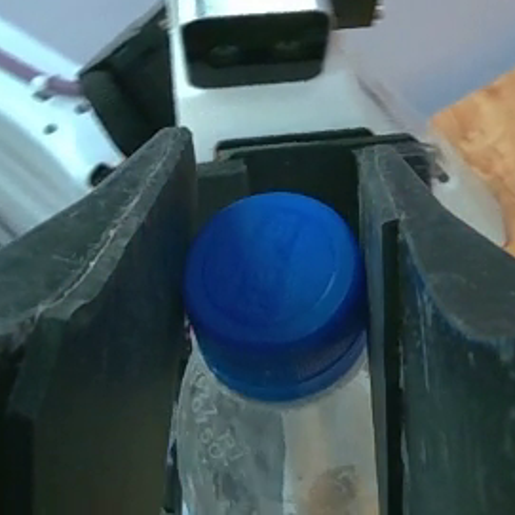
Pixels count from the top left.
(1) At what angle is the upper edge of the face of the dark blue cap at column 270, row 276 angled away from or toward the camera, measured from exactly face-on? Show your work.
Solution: Normal (right, down, forward): [-0.16, -0.42, -0.89]
Result: 24 degrees away
